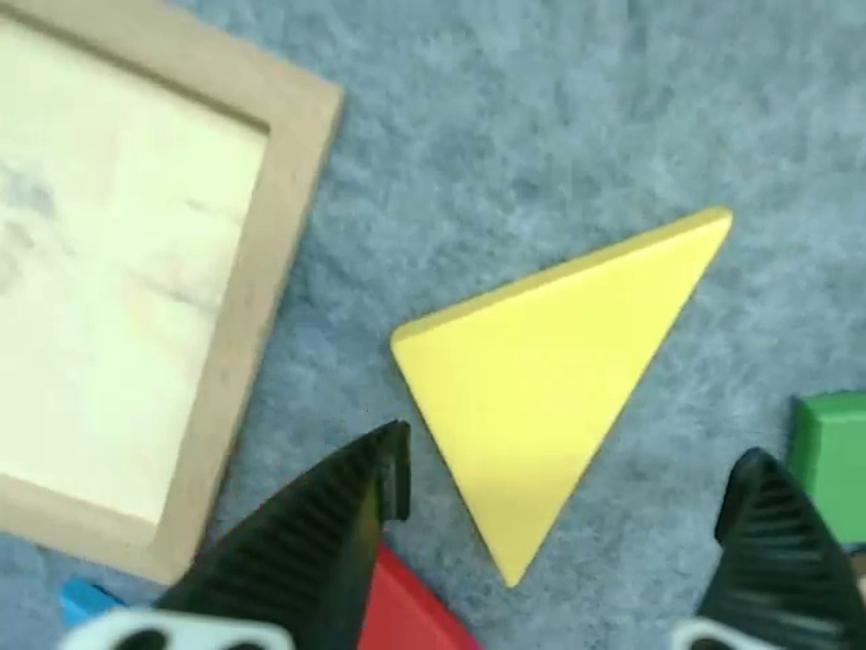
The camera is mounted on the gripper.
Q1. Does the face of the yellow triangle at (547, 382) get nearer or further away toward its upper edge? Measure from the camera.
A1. Nearer.

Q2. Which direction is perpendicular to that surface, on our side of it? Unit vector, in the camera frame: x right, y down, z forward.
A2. (-0.03, 0.39, -0.92)

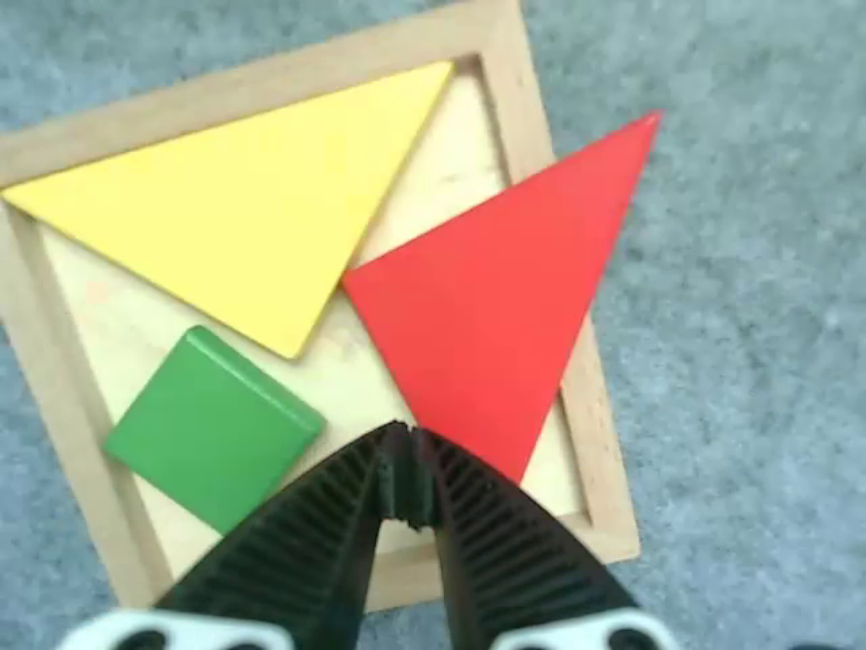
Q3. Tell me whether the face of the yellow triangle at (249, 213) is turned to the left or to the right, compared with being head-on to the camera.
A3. Left.

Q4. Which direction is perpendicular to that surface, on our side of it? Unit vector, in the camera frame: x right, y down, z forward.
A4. (-0.07, 0.14, -0.99)

